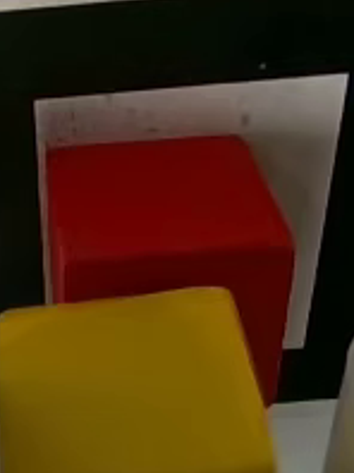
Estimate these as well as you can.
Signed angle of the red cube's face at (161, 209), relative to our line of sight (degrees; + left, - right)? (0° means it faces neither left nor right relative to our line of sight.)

-2

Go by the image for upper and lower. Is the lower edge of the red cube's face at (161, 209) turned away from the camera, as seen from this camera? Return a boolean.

false

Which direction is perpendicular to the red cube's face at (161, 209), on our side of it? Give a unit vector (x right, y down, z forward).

x=0.03, y=-0.81, z=-0.58

